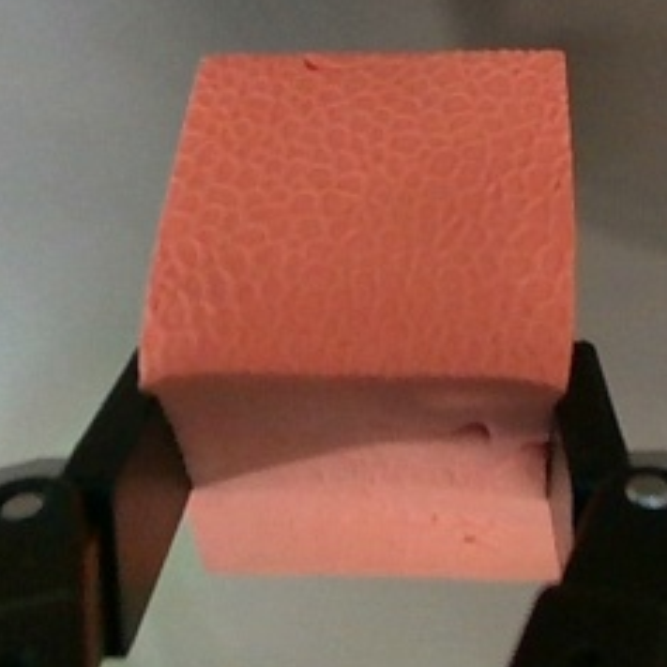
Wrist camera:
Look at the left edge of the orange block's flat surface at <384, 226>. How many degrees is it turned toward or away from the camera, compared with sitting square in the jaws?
3° away
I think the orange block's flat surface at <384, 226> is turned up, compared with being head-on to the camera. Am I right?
Yep
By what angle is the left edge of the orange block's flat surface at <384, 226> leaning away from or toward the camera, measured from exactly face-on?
6° away
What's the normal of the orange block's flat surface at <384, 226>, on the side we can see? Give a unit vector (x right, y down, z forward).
[-0.13, -0.44, -0.89]
